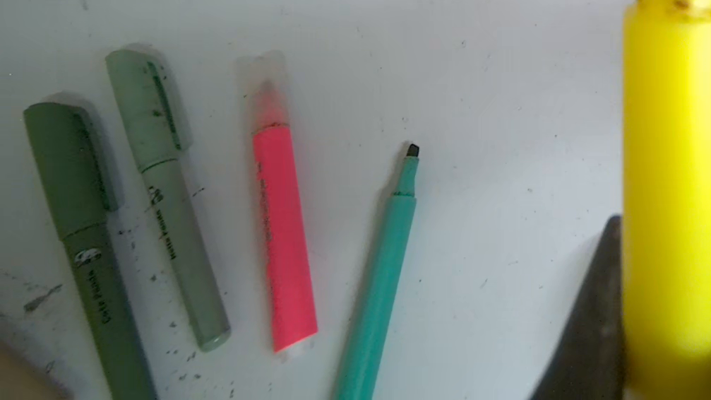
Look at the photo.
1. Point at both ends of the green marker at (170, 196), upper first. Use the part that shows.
(127, 48) and (215, 348)
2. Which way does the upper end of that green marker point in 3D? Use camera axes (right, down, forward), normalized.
(-0.41, -0.90, 0.14)
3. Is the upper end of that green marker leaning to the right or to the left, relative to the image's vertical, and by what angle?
left by 16 deg
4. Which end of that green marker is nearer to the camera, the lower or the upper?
lower
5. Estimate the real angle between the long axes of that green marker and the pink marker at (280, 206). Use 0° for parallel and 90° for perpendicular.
9 deg
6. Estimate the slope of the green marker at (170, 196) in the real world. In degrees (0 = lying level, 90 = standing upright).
2 deg
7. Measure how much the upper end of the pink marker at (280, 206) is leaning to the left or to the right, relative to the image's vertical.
left by 8 deg
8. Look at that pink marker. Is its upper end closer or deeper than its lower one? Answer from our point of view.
deeper
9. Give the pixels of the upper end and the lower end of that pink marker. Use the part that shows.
(264, 81) and (298, 342)
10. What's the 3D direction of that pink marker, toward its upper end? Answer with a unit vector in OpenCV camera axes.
(-0.26, -0.95, 0.18)
